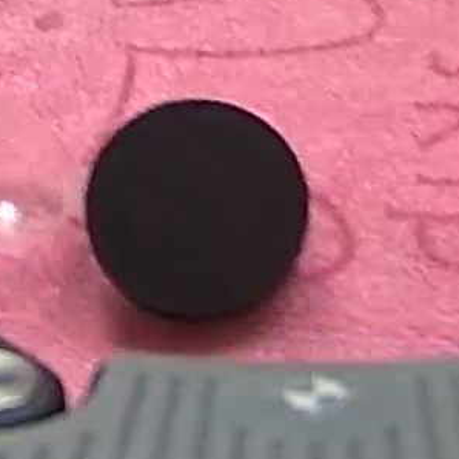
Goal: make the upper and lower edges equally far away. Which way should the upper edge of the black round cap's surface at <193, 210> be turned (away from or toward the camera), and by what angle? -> Turn it away from the camera by 1 degree
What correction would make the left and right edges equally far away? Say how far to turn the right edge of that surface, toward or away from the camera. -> Turn it away from the camera by 4 degrees
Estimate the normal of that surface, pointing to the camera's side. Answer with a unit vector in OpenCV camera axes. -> (-0.04, 0.03, -1.00)
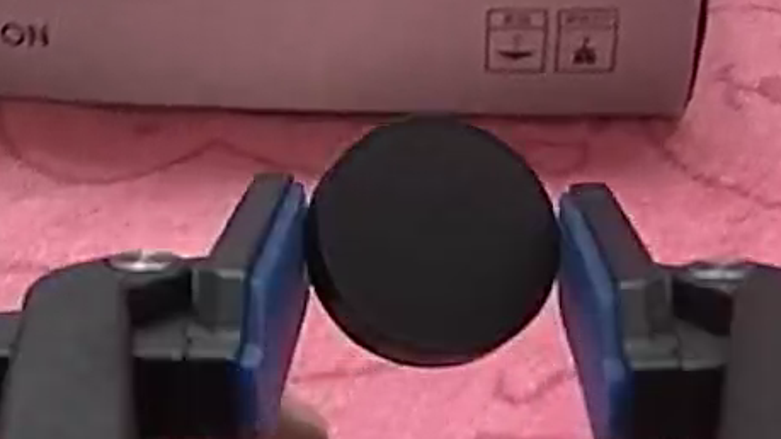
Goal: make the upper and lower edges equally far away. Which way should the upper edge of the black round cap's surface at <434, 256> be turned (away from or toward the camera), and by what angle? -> Turn it toward the camera by 3 degrees
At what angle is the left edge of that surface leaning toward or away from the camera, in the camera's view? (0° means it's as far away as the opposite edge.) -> Away by 3 degrees
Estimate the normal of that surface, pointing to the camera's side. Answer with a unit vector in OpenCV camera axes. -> (-0.09, -0.08, -0.99)
